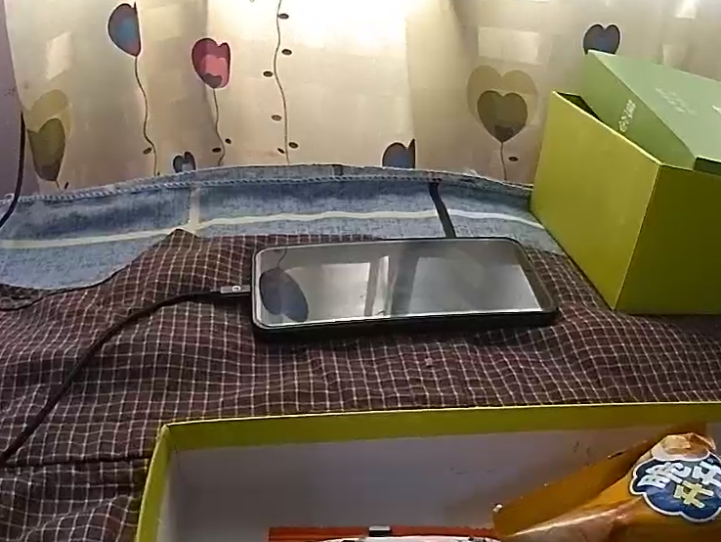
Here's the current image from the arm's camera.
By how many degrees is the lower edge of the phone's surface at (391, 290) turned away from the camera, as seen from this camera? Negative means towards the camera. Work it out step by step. Normal (right, down, forward): (0.04, -0.83, -0.55)
Result: -55
